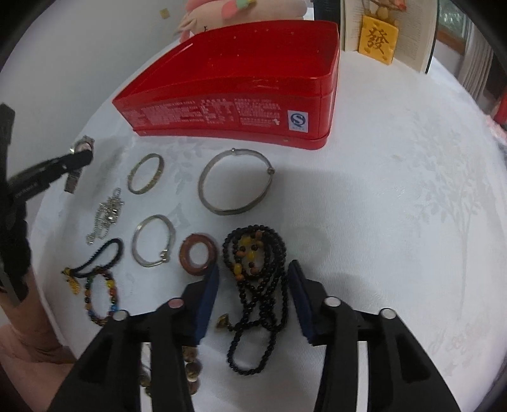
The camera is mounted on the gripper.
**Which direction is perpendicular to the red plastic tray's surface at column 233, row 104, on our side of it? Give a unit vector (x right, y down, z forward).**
[-0.34, 0.87, -0.37]

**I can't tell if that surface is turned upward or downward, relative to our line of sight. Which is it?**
Downward.

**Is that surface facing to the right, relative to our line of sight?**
Nope.

